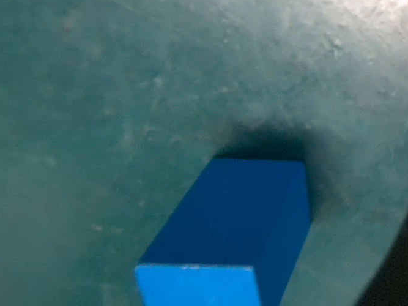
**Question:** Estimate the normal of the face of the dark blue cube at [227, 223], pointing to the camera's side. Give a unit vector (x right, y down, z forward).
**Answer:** [-0.22, -0.69, -0.69]

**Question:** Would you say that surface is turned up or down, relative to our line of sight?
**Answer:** Up.

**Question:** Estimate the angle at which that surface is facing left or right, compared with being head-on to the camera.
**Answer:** 15° left.

